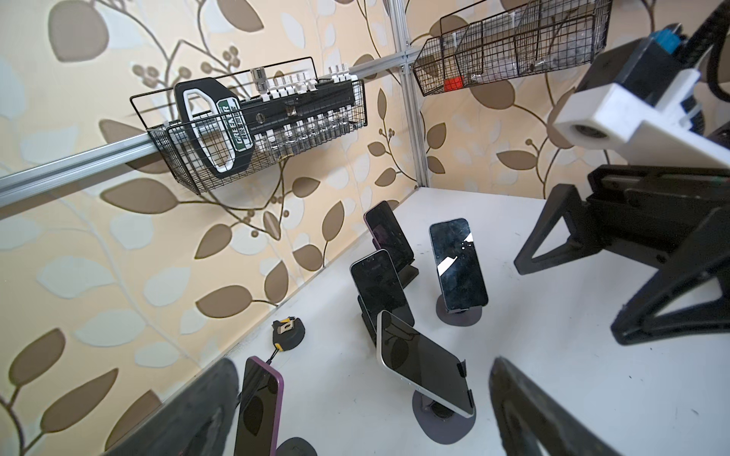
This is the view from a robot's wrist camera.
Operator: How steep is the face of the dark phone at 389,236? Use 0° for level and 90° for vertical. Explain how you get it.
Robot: Normal (right, down, forward): [0.49, -0.09, -0.87]
Up: [-0.27, -0.83, -0.48]
Result: 69 degrees
